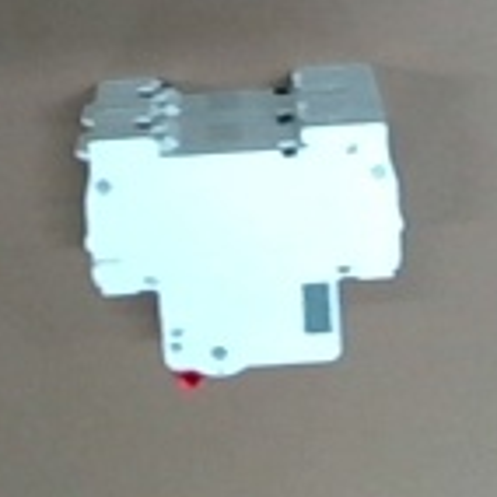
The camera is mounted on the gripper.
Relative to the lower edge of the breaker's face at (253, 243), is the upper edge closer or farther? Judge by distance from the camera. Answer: Closer
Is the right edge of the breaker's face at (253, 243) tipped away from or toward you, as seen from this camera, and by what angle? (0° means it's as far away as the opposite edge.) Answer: 2° away
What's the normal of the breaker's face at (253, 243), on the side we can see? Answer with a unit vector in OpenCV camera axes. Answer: x=0.02, y=0.53, z=-0.85
